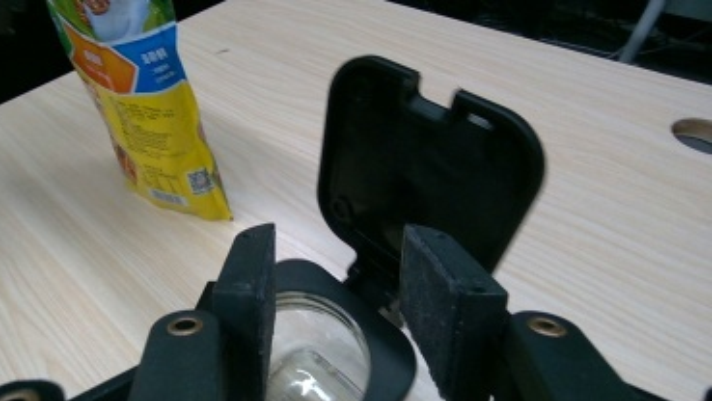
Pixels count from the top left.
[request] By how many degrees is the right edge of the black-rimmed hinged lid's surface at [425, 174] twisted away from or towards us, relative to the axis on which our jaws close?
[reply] 47 degrees towards us
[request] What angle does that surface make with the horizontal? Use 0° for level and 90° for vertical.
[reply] 80 degrees
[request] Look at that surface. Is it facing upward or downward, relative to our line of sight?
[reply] downward
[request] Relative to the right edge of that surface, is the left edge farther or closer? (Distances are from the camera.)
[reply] farther
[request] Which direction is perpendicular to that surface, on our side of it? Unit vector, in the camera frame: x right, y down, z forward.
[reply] [-0.66, 0.38, -0.65]
